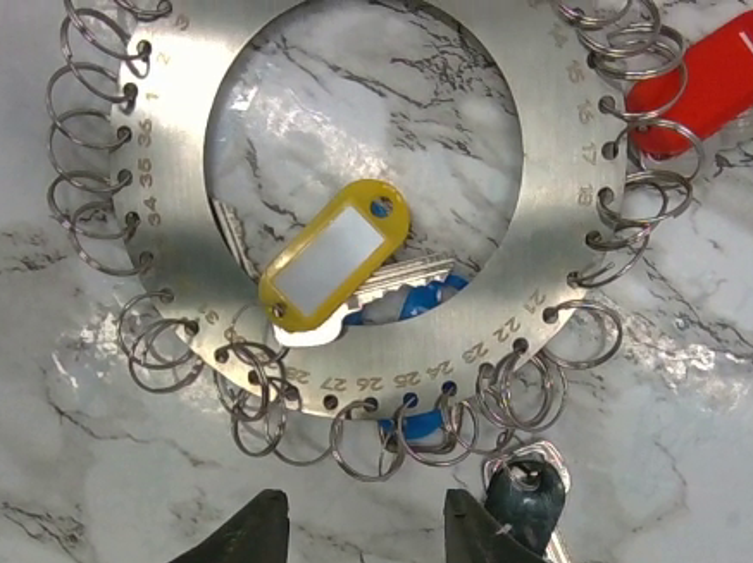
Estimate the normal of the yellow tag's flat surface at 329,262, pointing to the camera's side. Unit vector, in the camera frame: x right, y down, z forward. [-0.10, -0.13, -0.99]
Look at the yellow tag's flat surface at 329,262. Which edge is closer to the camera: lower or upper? lower
